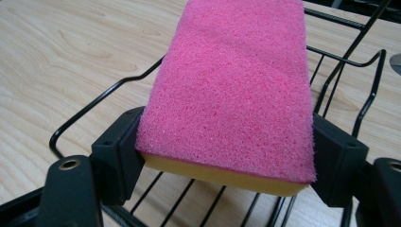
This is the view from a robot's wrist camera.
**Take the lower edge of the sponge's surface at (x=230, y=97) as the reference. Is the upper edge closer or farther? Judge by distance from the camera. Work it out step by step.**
Normal (right, down, forward): x=-0.03, y=-0.44, z=-0.90
Result: farther

